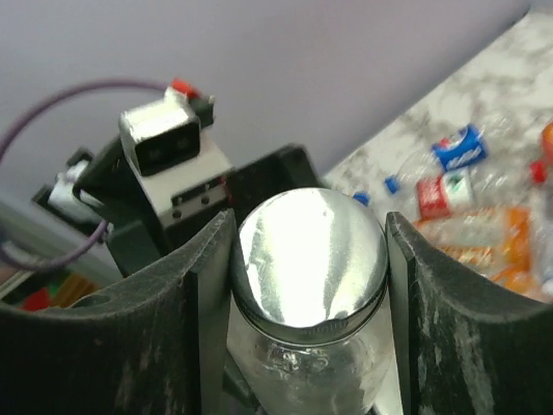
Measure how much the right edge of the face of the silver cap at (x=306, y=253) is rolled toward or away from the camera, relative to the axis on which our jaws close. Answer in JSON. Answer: {"direction": "toward", "degrees": 2}
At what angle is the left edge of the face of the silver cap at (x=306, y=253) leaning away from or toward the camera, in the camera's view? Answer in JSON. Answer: {"direction": "away", "degrees": 7}
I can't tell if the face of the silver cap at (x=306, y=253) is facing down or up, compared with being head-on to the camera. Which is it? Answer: Up.
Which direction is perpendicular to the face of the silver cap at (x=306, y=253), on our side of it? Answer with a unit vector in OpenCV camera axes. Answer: x=-0.15, y=-0.59, z=-0.79
